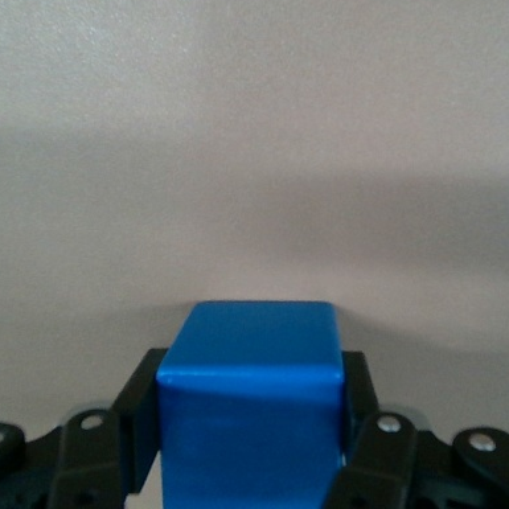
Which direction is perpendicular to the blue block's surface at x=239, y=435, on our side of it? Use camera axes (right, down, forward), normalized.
(-0.06, 0.25, -0.97)
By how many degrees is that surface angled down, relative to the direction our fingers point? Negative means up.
1
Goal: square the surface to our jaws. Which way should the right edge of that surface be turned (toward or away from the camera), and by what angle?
0°.
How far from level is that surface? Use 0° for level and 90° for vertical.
3°.
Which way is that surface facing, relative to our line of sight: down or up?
Down.
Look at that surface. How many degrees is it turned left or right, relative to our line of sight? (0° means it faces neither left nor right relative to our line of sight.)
6° left.
